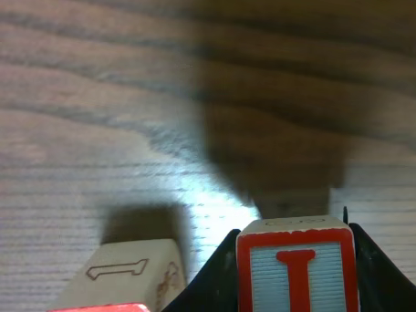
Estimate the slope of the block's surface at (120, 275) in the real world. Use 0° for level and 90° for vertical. 90°
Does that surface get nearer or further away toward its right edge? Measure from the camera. nearer
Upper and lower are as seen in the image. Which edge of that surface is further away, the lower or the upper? upper
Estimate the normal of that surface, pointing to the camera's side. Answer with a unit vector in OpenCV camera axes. (-0.11, -0.94, -0.32)
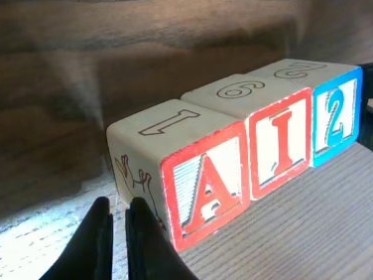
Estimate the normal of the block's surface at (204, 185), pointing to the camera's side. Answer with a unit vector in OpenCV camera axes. (0.63, 0.27, -0.73)
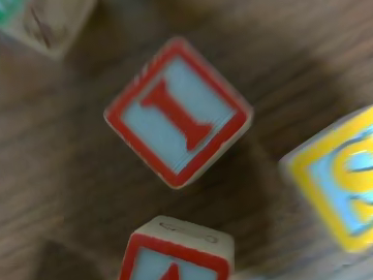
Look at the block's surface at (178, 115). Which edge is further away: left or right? left
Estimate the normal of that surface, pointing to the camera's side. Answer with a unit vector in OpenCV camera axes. (-0.17, -0.07, -0.98)
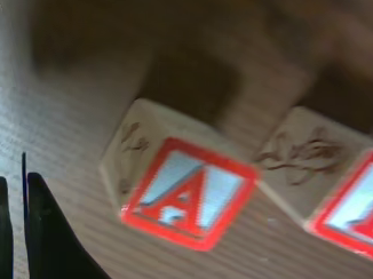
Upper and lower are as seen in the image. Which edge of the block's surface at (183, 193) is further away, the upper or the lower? lower
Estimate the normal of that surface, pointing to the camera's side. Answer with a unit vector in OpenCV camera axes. (0.35, 0.42, -0.84)
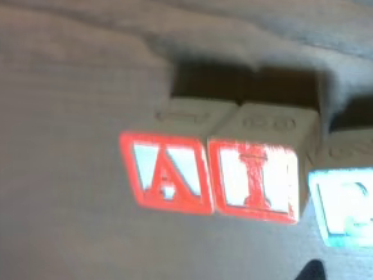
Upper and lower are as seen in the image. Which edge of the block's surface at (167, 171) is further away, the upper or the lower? lower
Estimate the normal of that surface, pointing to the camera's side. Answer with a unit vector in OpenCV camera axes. (-0.50, 0.45, -0.74)
